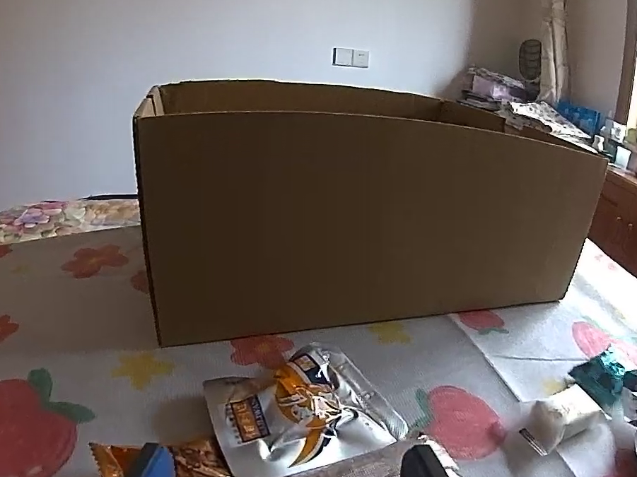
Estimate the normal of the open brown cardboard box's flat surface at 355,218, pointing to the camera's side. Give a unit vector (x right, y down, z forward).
x=0.31, y=0.45, z=-0.84
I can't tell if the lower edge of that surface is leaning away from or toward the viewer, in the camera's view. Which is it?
Away
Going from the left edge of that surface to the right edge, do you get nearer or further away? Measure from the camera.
Further away
